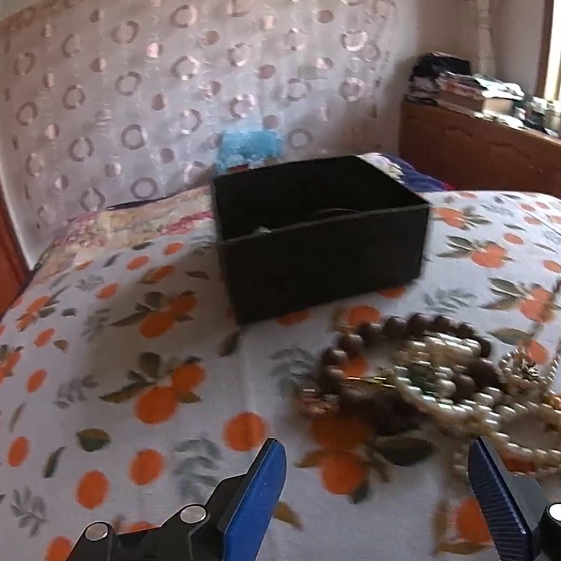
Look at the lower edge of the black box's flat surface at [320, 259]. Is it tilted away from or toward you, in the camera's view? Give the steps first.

Normal (right, down, forward): (0.24, 0.52, -0.82)
Result: Away from me.

